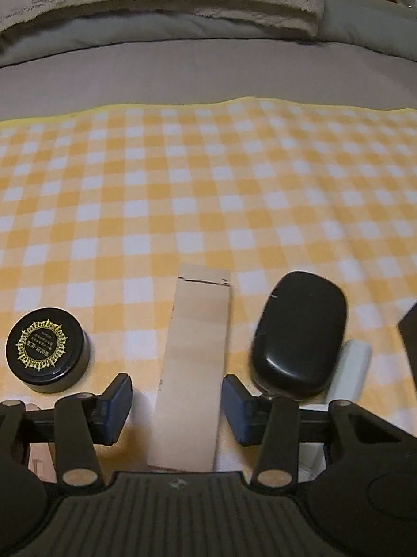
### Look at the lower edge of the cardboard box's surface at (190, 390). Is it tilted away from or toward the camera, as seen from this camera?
Toward.

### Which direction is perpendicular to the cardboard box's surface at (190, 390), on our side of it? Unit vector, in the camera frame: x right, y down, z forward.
x=0.10, y=-0.59, z=-0.80

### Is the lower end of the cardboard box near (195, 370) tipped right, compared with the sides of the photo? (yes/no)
No.

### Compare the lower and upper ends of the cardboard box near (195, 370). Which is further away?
Upper.

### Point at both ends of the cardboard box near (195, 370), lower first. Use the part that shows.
(178, 471) and (210, 267)

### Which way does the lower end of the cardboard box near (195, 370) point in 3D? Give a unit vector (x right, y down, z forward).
x=-0.11, y=0.78, z=-0.61

